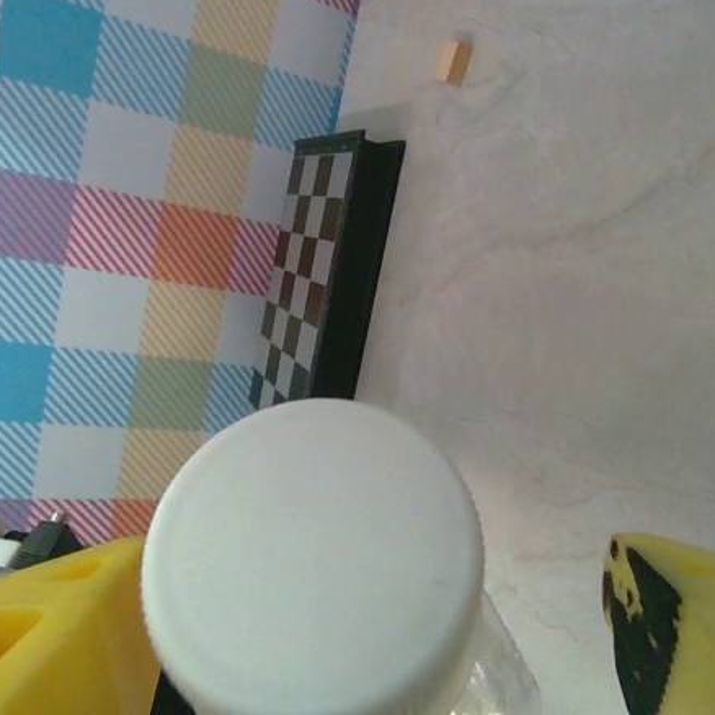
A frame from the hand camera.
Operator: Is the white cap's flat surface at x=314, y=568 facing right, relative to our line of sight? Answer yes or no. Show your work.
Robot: Normal (right, down, forward): x=-0.08, y=-0.66, z=-0.75
Result: No
